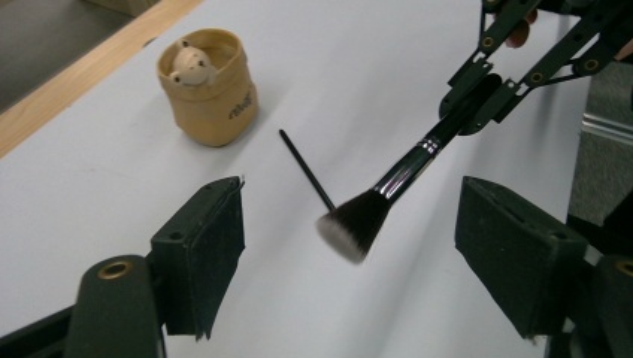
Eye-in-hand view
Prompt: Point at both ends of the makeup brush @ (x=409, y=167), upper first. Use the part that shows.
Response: (x=498, y=76) and (x=332, y=247)

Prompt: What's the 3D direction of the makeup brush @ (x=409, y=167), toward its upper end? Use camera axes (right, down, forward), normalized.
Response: x=0.67, y=-0.57, z=0.47

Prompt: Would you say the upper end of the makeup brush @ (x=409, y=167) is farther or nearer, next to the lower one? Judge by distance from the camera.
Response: Farther.

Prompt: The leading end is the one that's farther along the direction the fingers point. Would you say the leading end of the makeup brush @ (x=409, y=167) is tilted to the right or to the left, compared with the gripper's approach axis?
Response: Right.

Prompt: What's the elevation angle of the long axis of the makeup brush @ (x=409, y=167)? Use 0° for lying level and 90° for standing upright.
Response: 8°.

